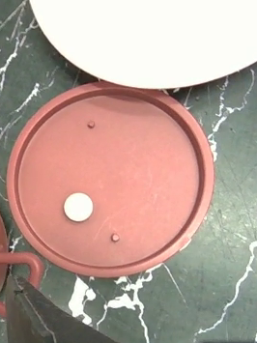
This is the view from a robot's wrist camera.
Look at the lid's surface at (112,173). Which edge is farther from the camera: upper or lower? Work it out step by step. Normal (right, down, forward): x=0.05, y=-0.17, z=-0.98
Result: The upper edge
